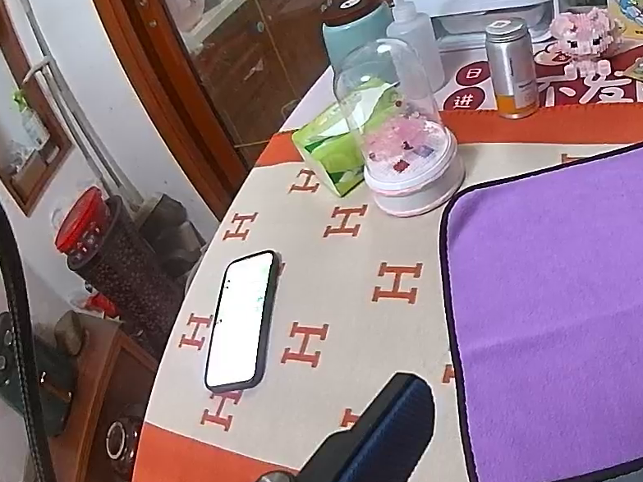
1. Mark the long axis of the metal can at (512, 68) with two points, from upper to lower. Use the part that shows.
(507, 18) and (519, 118)
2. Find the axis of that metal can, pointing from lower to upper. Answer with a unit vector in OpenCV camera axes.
[-0.39, -0.73, -0.56]
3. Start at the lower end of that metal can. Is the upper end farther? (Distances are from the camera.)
No.
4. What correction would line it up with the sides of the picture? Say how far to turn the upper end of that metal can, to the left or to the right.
Turn it 7 deg right.
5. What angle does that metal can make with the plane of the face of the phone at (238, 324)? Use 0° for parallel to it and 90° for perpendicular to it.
81 deg.
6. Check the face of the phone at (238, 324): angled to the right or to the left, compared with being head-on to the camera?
Left.
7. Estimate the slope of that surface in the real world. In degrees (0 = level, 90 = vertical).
1 deg.
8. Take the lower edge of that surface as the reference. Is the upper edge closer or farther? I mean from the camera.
Farther.
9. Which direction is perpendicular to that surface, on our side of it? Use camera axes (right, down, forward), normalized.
[-0.47, -0.62, -0.63]
